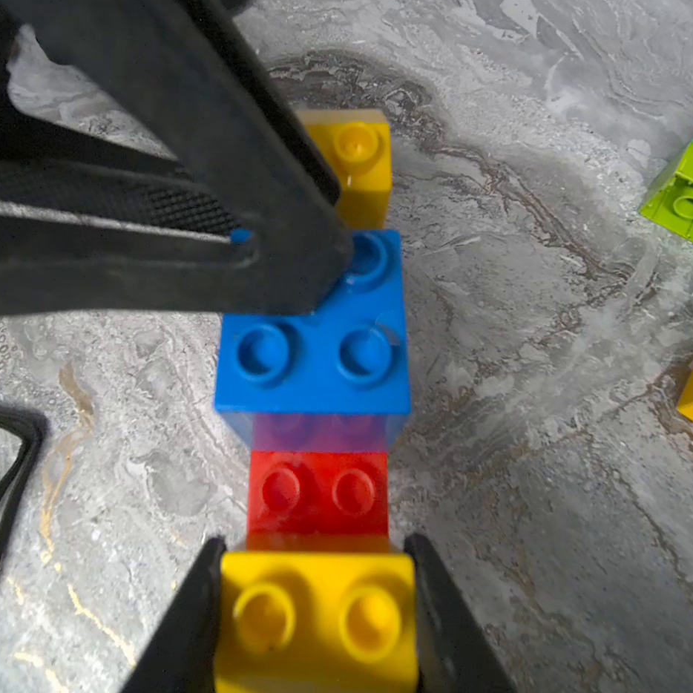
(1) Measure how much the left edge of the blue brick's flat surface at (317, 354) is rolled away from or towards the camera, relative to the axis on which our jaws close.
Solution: 2° towards the camera
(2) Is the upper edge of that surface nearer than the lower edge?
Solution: no
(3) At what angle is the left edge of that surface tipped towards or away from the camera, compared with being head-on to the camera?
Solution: 2° towards the camera
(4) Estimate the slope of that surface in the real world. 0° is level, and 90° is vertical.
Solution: 4°
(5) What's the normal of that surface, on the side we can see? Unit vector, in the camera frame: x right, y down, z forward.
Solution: [0.08, -0.31, -0.95]
